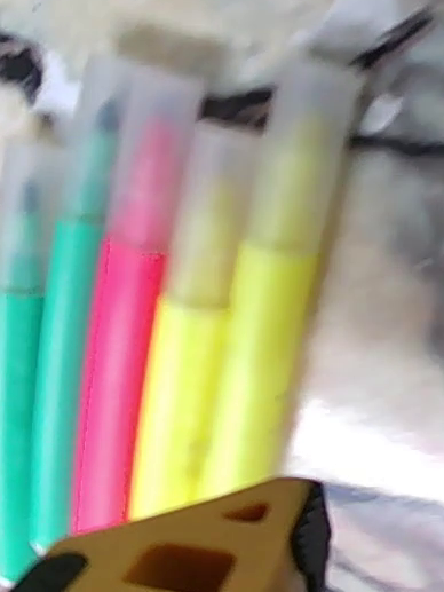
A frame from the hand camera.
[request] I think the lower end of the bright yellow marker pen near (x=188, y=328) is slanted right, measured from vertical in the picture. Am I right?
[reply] No
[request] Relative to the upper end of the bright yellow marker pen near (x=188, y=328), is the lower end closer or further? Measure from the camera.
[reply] Further
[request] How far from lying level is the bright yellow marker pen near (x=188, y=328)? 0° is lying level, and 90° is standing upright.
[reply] 2°
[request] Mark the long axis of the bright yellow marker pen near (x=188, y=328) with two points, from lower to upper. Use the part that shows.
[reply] (x=160, y=526) and (x=229, y=127)
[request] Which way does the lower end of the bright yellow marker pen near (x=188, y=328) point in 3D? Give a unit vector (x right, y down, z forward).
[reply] (-0.20, 0.93, 0.30)
